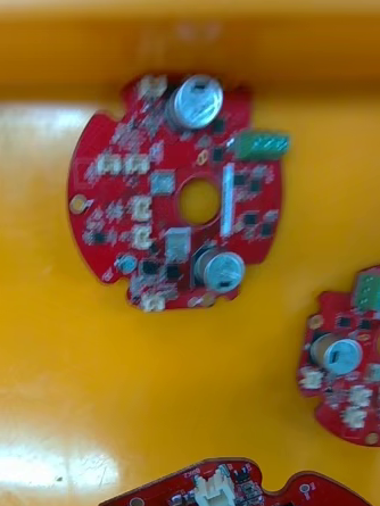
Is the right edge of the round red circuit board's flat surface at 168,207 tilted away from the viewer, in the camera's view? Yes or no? yes
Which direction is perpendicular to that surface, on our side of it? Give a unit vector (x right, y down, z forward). (0.30, 0.15, -0.94)
